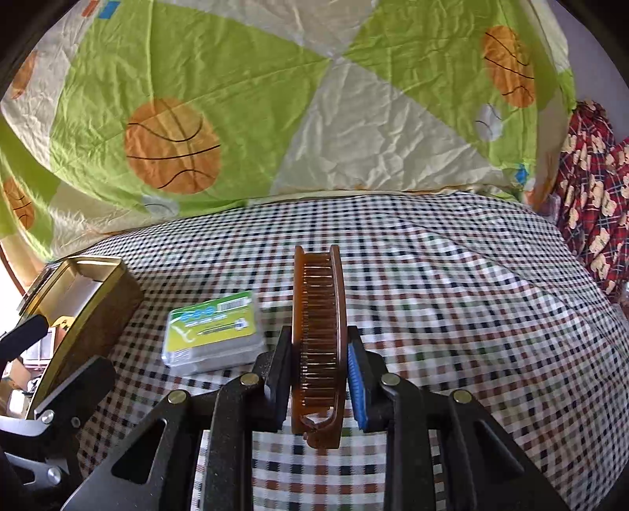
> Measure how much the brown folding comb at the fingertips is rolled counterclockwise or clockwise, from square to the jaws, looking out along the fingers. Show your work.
Ends: upper (320, 244); lower (316, 448)
Axis, lower to upper (right, down, forward): [0.02, -0.91, 0.42]
Fingers: [0.01, -0.19, 0.98]
Result: clockwise by 1°
